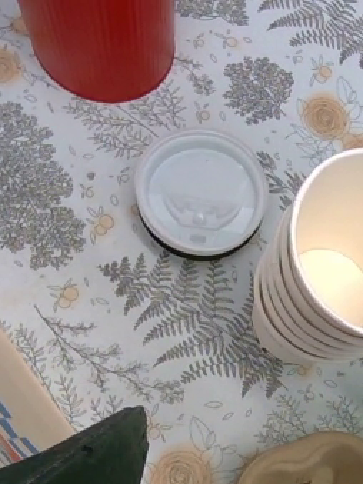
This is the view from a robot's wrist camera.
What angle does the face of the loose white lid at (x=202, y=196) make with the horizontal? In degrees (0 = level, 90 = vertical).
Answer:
1 degree
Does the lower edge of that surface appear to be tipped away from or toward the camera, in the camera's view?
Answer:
toward
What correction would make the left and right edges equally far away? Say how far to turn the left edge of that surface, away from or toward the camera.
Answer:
turn it away from the camera by 4 degrees
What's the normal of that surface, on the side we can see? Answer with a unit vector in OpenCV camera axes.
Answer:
(0.02, -0.36, -0.93)
